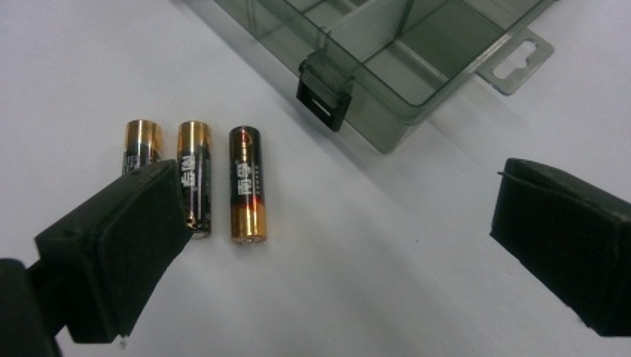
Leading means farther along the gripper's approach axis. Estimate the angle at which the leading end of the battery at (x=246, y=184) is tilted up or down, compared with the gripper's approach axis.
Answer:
50 degrees up
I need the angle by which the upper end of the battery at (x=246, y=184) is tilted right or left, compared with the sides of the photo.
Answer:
3 degrees left
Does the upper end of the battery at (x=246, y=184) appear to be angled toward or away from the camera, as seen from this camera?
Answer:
away from the camera
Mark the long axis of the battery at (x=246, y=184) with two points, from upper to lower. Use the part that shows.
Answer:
(x=243, y=127) and (x=249, y=242)
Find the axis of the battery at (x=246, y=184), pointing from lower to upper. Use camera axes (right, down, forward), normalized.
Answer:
[-0.12, -0.92, 0.36]
